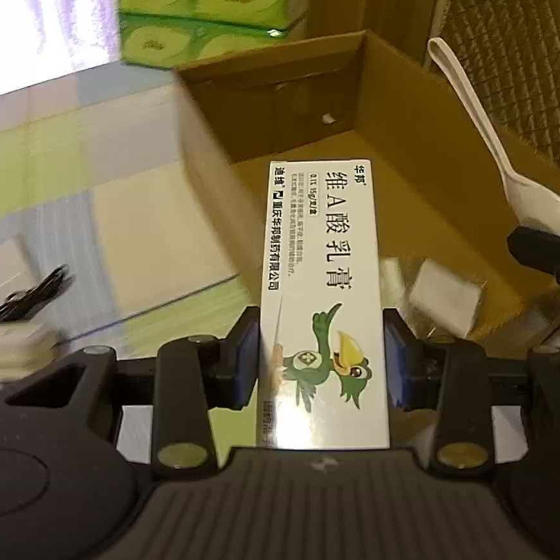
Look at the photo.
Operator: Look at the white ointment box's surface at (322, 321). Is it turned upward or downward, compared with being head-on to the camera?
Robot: Upward
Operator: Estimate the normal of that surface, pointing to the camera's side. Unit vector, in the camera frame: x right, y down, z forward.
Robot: (-0.12, -0.43, -0.89)
